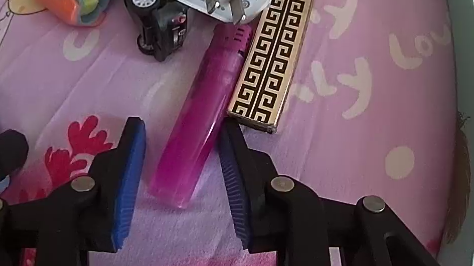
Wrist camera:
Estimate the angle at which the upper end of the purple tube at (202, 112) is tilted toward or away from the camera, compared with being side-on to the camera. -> 10° away
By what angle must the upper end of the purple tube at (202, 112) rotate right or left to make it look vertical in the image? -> Turn it 22° left
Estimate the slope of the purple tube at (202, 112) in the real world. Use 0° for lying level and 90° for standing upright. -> 1°
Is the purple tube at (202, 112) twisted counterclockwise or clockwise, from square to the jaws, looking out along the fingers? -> Clockwise
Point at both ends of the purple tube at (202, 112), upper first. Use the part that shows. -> (237, 21) and (164, 202)
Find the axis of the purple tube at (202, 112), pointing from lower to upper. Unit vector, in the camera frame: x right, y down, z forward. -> (0.34, -0.93, 0.14)
